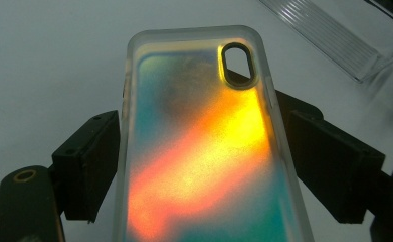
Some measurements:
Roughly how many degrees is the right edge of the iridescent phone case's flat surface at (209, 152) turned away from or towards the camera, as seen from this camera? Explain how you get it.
Normal (right, down, forward): x=0.01, y=-0.39, z=-0.92
Result: 4 degrees away
